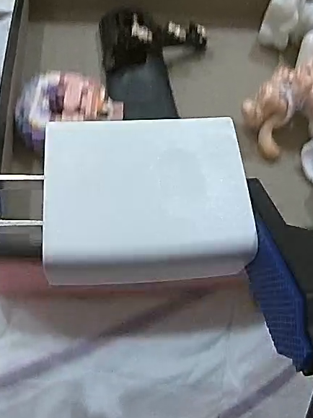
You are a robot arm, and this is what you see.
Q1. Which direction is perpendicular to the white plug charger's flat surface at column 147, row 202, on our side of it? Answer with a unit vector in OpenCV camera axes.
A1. [0.11, -0.35, -0.93]

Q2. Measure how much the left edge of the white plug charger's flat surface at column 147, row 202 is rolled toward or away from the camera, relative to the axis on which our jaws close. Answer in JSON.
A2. {"direction": "none", "degrees": 0}

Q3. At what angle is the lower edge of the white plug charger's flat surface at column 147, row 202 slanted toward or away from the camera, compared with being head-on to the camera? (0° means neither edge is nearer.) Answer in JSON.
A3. {"direction": "toward", "degrees": 21}

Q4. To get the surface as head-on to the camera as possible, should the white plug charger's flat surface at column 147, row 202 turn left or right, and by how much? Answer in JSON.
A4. {"turn": "left", "degrees": 5}

